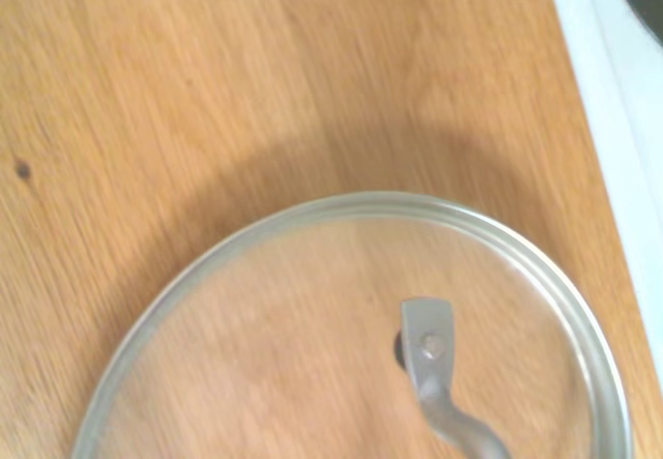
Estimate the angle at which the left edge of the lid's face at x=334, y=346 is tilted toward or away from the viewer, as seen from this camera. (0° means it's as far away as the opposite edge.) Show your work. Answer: Normal (right, down, forward): [0.36, -0.01, -0.93]
Result: toward by 22 degrees
